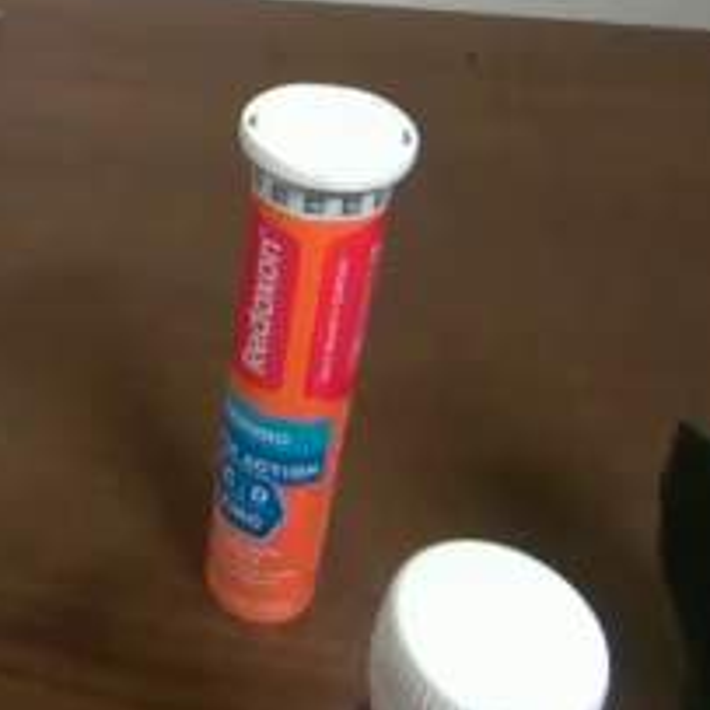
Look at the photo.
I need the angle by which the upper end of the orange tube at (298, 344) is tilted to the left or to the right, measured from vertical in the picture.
8° to the right
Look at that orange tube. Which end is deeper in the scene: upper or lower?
The lower end
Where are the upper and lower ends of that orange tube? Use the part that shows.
(334, 86) and (258, 623)
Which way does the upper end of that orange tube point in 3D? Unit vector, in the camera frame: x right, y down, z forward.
[0.15, -0.72, -0.68]
